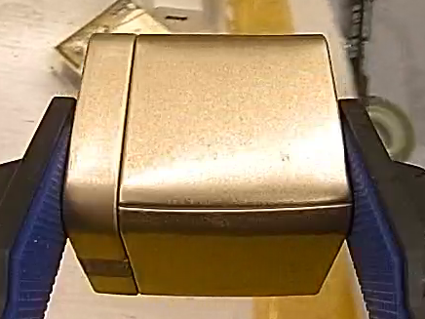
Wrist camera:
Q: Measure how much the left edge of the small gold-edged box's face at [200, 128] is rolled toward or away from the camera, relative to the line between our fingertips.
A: toward the camera by 2 degrees
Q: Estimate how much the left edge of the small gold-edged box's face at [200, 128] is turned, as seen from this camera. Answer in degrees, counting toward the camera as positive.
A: 3
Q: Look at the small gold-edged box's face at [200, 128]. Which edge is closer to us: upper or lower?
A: the lower edge
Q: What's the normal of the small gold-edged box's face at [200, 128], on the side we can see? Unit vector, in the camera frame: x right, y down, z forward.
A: (0.06, -0.45, -0.89)
